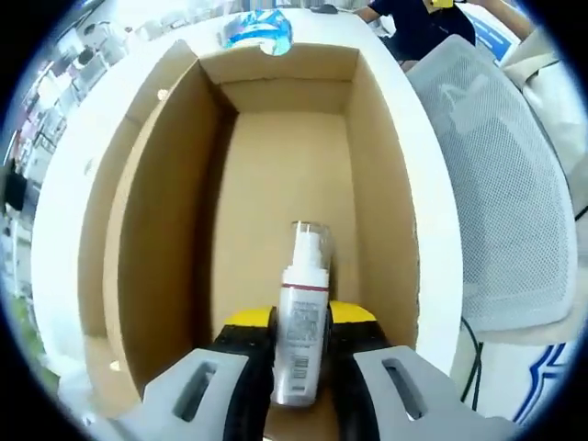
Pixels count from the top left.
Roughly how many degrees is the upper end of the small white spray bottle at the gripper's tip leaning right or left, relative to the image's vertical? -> 6 degrees right
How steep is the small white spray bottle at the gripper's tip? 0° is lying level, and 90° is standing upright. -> 12 degrees
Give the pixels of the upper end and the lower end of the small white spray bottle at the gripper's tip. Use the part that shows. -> (311, 223) and (291, 406)
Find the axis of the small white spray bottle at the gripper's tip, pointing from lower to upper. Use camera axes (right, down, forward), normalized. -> (0.12, -0.88, 0.45)
